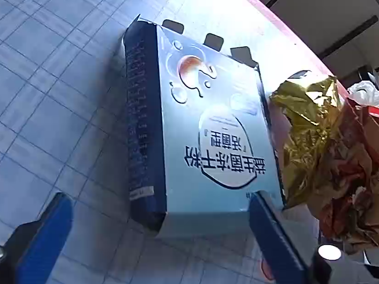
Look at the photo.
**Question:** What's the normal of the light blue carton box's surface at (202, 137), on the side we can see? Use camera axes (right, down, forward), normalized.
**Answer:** [0.63, -0.31, -0.71]

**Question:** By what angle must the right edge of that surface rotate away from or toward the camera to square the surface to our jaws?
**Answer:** Turn it toward the camera by 33 degrees

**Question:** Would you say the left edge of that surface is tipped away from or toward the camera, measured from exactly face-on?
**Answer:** Toward the camera

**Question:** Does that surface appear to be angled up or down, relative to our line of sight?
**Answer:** Up

